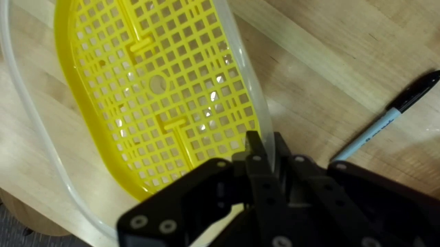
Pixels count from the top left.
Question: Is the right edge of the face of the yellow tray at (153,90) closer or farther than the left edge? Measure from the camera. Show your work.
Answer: Normal (right, down, forward): x=-0.29, y=0.26, z=-0.92
Result: closer

